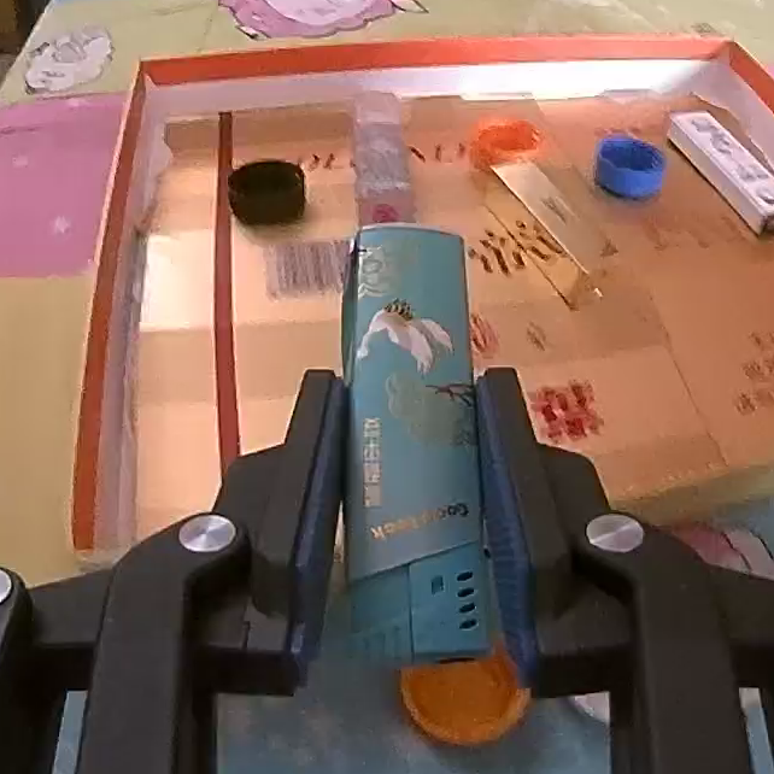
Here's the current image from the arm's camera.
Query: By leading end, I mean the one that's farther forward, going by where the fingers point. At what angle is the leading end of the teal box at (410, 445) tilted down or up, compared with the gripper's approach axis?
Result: Up by 34 degrees.
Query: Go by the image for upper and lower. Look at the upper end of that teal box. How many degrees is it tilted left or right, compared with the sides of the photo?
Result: Left by 1 degree.
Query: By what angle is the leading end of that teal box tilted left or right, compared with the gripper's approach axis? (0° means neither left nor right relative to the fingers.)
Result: Left by 1 degree.
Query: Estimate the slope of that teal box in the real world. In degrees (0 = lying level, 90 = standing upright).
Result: 10 degrees.
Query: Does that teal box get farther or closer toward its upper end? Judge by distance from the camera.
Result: Farther.
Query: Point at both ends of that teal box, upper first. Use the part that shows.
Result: (406, 224) and (415, 663)
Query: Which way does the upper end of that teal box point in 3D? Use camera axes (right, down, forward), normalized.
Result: [0.00, -0.90, 0.44]
